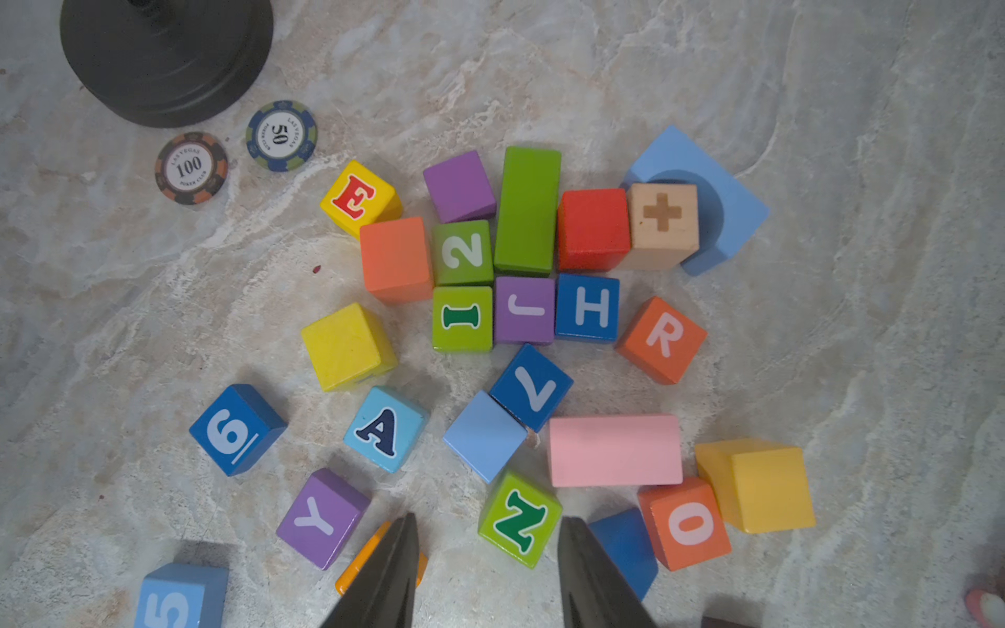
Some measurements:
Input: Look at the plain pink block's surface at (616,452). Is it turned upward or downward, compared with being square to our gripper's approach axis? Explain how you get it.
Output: Normal (right, down, forward): [0.03, -0.17, -0.98]
Fingers: [-0.03, -0.40, 0.92]
Result: Up.
